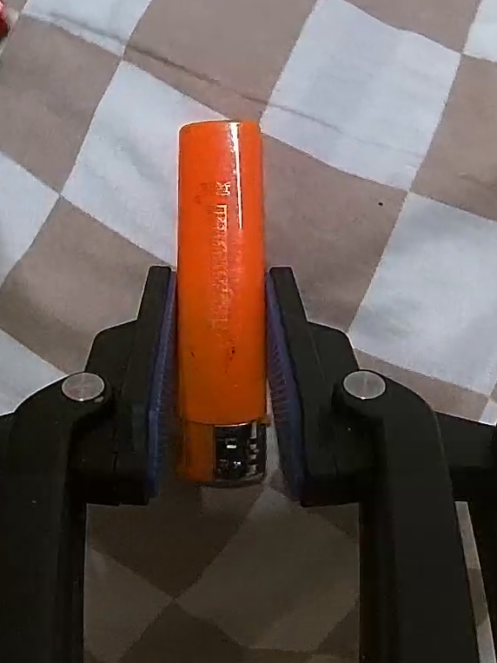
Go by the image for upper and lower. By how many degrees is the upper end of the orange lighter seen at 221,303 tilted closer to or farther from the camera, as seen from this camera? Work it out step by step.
Ends: upper 217,121; lower 226,483
Axis, lower to upper (right, down, forward): (-0.03, -0.99, -0.10)
Result: Closer by 3 degrees.
